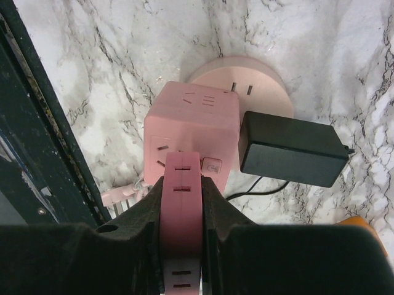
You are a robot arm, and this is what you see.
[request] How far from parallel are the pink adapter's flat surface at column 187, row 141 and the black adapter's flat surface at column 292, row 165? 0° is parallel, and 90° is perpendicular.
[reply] 0°
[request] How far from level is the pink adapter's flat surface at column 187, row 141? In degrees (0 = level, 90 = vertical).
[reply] 0°
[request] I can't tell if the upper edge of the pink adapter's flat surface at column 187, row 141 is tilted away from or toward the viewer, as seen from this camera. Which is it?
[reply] toward
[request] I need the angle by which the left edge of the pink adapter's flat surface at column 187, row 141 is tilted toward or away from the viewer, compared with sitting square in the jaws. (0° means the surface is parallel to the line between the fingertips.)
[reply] away by 7°
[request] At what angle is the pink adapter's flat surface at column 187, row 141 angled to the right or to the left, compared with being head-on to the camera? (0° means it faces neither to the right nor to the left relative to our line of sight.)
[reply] left by 11°
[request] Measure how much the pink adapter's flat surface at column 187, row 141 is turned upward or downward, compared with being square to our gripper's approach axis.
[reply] up by 15°
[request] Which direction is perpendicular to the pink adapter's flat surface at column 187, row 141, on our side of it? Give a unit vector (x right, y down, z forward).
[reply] (-0.13, 0.56, -0.82)
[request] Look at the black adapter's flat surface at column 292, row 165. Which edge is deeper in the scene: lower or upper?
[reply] lower
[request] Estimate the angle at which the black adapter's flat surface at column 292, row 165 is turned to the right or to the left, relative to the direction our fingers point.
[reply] left by 7°
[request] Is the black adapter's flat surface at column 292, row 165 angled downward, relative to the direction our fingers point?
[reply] no
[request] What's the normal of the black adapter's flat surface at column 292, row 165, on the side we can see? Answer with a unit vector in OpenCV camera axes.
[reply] (-0.13, 0.57, -0.81)
